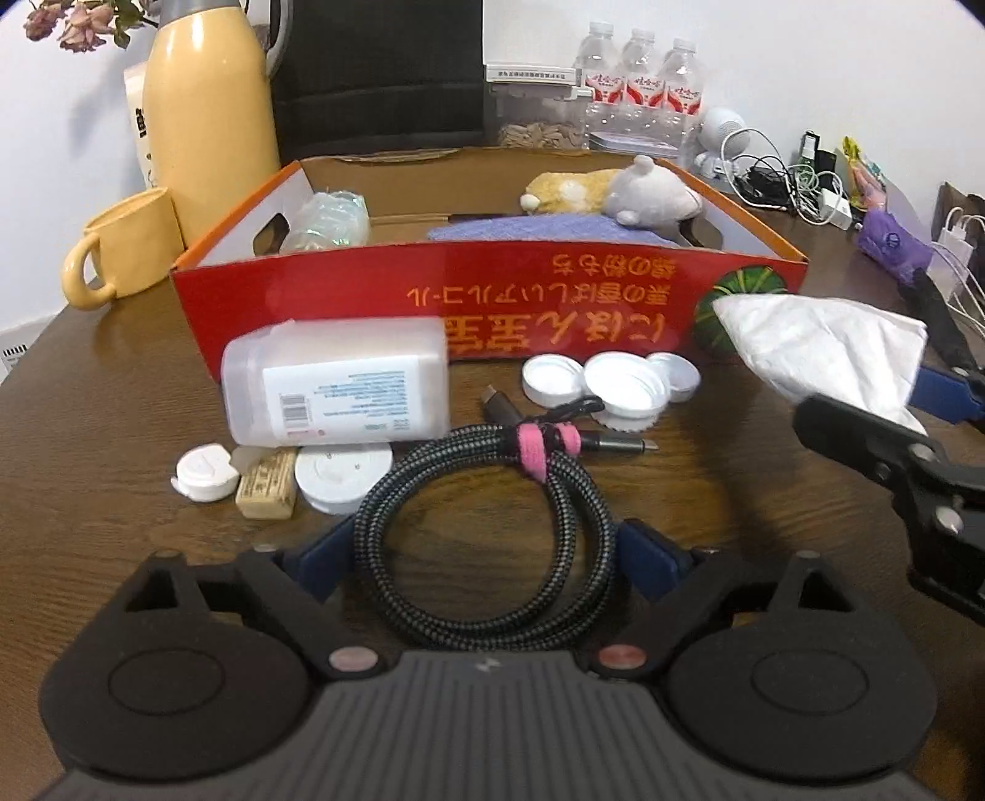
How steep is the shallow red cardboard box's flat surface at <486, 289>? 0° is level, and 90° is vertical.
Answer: 87 deg
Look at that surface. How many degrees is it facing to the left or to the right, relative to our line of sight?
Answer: 5 deg to the right
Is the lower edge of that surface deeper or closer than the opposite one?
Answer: deeper
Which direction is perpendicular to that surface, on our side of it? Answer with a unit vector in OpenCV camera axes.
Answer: x=0.08, y=0.70, z=-0.71
